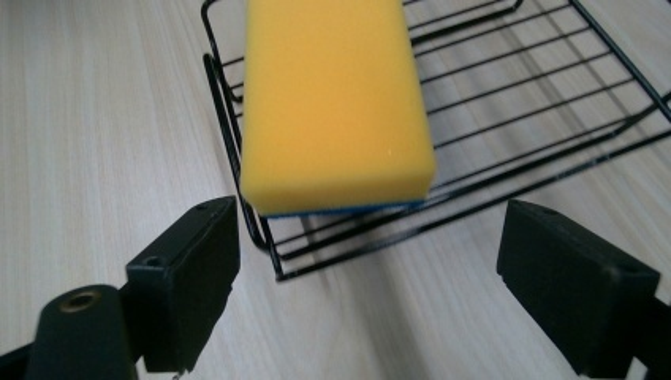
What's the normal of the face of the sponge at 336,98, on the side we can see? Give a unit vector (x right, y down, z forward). (-0.06, -0.36, -0.93)
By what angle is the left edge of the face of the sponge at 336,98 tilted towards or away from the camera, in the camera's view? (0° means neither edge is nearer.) 4 degrees away
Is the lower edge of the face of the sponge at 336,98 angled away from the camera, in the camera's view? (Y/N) N
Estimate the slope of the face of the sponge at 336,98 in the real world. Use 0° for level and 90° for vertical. 1 degree
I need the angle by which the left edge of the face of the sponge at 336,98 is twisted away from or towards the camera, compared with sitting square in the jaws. 4 degrees away
